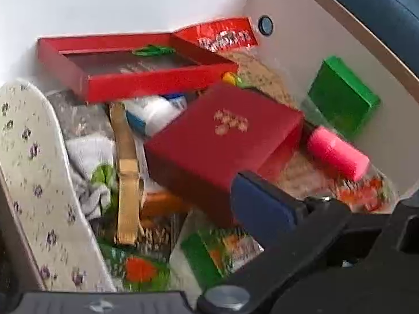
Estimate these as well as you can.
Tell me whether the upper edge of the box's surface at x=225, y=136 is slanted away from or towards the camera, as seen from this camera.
Away from the camera.

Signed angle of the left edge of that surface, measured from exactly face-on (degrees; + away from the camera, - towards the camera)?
3

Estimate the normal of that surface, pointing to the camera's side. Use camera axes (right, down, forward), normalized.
[-0.06, -0.65, -0.76]

